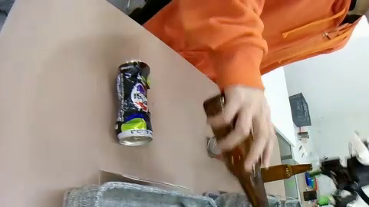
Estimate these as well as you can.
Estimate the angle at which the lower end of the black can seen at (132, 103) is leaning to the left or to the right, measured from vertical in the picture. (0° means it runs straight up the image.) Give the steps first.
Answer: Ends: lower (134, 145); upper (133, 60)
Result: 1 deg right.
